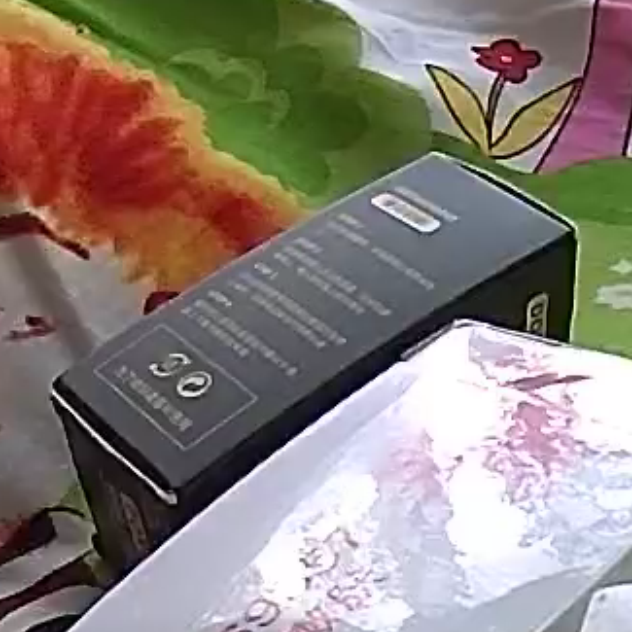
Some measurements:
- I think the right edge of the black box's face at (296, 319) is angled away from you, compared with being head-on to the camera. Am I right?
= no
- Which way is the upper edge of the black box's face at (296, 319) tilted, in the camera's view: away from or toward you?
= away
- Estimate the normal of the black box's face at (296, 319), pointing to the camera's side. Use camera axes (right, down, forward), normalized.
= x=-0.11, y=-0.79, z=-0.61
